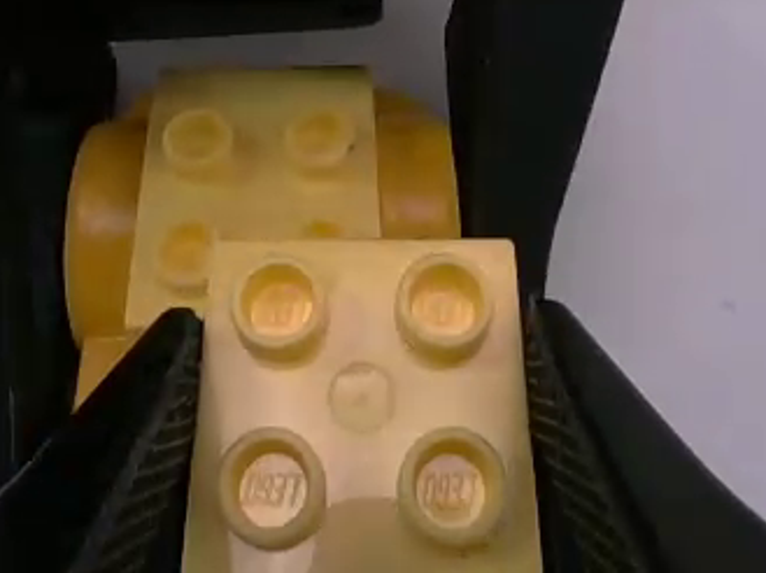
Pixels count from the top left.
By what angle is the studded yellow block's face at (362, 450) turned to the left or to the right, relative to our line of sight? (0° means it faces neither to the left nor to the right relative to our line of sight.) Left by 2°.
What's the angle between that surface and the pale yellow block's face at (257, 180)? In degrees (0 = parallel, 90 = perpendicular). 6°.
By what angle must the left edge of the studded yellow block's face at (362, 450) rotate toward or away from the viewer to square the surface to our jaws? Turn it toward the viewer by 1°.
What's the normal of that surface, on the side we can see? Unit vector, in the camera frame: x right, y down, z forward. x=-0.01, y=-0.25, z=-0.97
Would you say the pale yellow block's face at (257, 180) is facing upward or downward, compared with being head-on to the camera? Up.
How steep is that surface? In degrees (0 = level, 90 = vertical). 5°.
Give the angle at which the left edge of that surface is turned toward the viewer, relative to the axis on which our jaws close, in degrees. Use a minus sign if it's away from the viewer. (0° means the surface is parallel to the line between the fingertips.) 3
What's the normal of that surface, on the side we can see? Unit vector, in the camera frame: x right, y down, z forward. x=0.05, y=-0.33, z=-0.94
